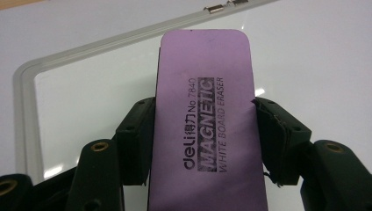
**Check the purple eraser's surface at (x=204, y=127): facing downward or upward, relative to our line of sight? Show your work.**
Normal (right, down, forward): (-0.02, -0.35, -0.94)
Result: up

